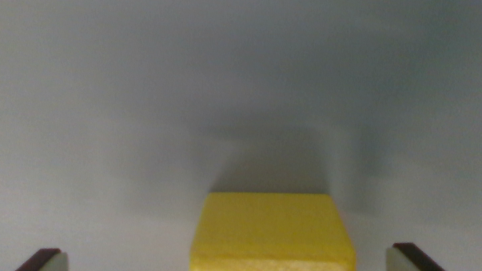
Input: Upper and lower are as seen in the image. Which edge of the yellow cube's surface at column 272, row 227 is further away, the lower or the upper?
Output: Upper.
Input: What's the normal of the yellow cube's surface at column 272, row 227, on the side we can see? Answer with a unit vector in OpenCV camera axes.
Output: x=-0.01, y=-0.97, z=-0.25
